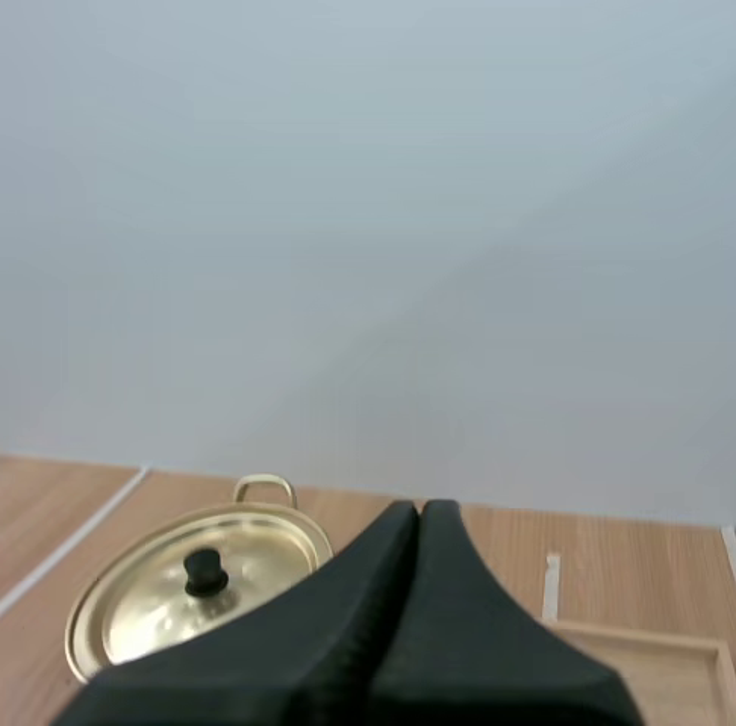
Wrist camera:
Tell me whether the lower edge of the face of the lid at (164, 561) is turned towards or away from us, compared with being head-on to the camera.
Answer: Towards
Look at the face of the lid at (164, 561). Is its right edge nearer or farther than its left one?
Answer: Nearer
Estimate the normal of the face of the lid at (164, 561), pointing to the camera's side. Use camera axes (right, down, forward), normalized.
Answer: (-0.11, -0.91, -0.40)
